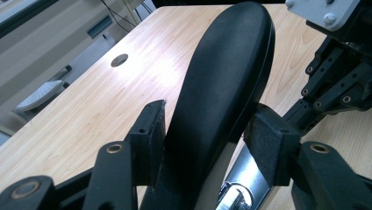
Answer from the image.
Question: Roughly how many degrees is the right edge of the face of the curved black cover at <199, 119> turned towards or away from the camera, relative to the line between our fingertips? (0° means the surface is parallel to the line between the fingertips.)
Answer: Towards the camera by 37 deg.

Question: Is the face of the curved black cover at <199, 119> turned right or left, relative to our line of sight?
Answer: Left.

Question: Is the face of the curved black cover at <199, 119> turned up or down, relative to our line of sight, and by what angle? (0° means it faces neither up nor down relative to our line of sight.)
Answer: Up by 5 deg.

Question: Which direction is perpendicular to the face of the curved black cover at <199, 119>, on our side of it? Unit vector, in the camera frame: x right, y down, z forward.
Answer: [-0.60, -0.14, -0.79]

